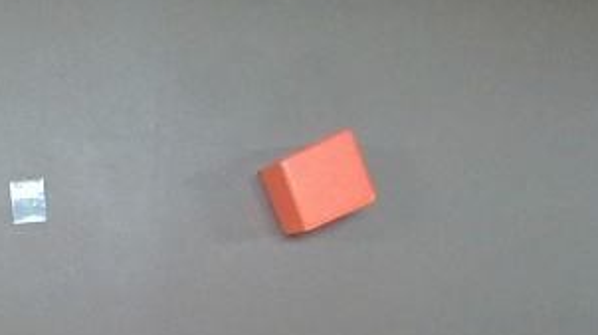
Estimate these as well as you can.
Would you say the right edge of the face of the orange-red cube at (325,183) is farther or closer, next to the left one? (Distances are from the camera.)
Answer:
Farther
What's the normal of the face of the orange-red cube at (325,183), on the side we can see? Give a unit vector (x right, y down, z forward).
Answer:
x=0.27, y=-0.08, z=-0.96
